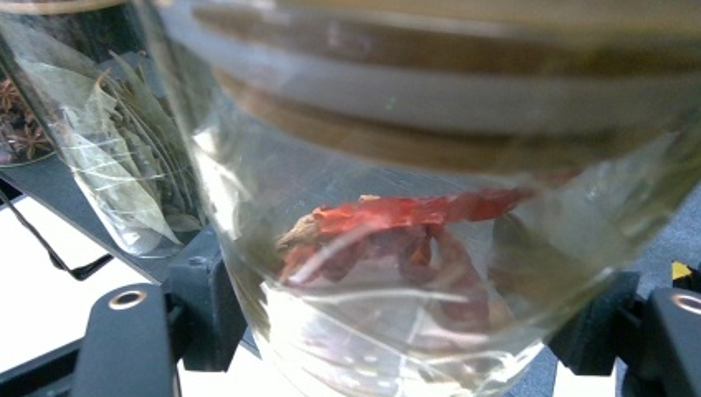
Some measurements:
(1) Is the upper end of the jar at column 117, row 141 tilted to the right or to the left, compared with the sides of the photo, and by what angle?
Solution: Left by 25°
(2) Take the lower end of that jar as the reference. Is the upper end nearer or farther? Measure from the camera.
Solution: Nearer
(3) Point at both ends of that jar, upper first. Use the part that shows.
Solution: column 51, row 0 and column 169, row 254
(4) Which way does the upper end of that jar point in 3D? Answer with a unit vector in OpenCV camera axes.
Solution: [-0.01, -0.79, -0.62]
